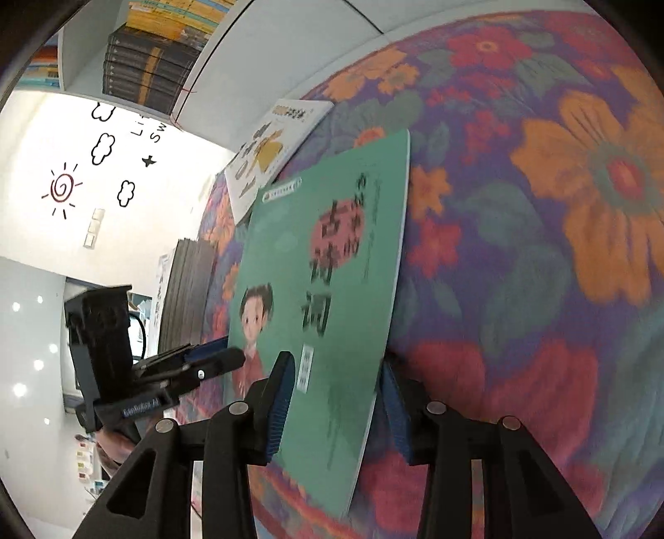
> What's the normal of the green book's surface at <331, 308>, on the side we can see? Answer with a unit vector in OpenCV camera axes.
[-0.68, -0.27, -0.68]
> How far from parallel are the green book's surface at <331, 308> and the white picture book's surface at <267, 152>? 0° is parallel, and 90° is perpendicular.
2°
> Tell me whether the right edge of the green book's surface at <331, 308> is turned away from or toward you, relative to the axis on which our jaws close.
toward
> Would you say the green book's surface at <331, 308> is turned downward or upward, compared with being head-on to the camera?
up
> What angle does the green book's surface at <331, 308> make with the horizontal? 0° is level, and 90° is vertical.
1°
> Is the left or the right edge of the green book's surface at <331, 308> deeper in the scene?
left
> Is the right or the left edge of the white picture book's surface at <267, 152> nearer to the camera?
right
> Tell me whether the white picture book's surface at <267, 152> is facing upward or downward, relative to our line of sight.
up
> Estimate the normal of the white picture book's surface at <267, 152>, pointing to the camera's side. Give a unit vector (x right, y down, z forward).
[-0.69, -0.29, -0.67]
